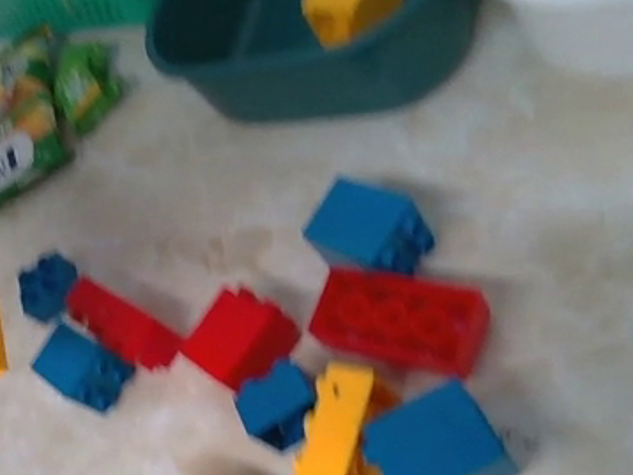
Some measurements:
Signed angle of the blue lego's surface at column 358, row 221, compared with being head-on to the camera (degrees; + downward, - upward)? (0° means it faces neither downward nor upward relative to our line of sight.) -30
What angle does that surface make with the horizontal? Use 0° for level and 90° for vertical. 2°.
